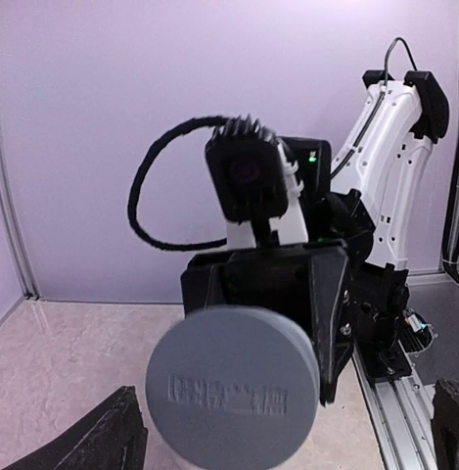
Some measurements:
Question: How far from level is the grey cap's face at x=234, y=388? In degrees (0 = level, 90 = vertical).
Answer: 53°

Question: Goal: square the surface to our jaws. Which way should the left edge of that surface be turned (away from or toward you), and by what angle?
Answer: turn it toward me by 5°

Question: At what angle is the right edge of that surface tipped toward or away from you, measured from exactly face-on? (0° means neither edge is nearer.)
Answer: toward by 14°

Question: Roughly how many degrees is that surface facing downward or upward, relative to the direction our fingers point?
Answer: up by 40°

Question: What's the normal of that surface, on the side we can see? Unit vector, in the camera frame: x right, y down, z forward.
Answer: [-0.24, -0.23, -0.94]

